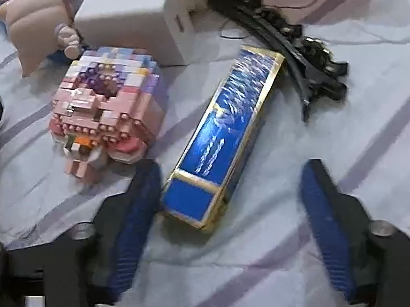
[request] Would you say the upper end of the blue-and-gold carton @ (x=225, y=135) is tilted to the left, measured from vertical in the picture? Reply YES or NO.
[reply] NO
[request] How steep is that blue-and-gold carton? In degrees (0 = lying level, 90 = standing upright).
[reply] 1°
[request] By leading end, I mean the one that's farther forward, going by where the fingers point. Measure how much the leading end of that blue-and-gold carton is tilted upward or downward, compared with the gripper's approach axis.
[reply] up by 43°
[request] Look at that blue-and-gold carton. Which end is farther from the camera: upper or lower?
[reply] upper
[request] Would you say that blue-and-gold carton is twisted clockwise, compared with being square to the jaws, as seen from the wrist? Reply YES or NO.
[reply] YES
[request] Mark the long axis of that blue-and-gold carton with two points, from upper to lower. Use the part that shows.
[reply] (x=263, y=46) and (x=187, y=223)
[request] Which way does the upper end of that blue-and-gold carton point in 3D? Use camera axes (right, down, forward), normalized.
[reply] [0.39, -0.87, 0.30]
